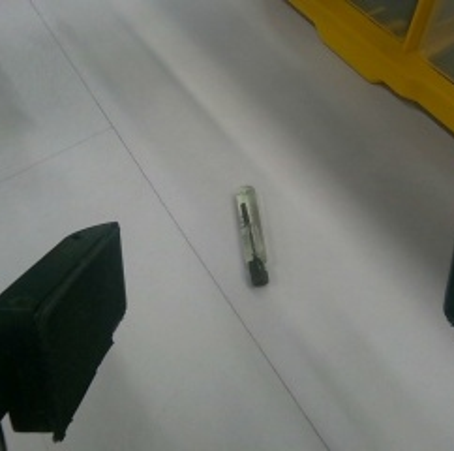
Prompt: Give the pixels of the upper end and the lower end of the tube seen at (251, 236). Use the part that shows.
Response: (243, 186) and (260, 286)

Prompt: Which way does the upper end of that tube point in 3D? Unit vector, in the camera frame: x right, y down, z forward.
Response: [-0.12, -0.84, 0.53]

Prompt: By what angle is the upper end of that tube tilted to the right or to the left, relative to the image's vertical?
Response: left by 10°

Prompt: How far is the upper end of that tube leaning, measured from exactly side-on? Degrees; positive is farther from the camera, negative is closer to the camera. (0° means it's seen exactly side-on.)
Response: 30

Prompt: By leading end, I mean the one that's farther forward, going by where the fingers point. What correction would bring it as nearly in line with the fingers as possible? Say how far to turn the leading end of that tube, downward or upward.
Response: turn it down by 40°

